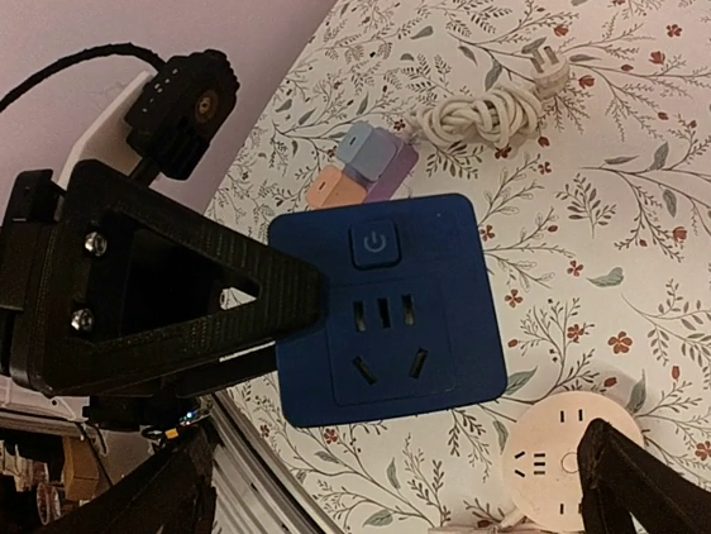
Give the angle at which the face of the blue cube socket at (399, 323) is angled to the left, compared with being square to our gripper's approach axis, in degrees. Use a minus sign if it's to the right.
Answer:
-1
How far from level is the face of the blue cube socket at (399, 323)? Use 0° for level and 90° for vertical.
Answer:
32°.
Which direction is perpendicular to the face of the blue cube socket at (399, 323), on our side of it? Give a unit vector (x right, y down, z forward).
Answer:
[-0.07, -0.25, -0.97]
